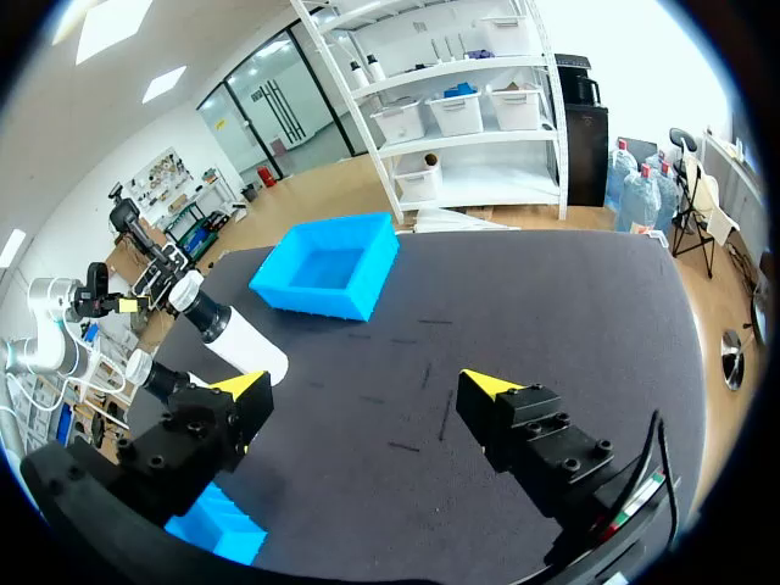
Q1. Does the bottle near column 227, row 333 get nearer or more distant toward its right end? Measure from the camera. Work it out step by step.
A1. Ends: right column 285, row 374; left column 174, row 286
Axis, left to right (right, down, forward): (0.41, 0.63, 0.66)
Result: More distant

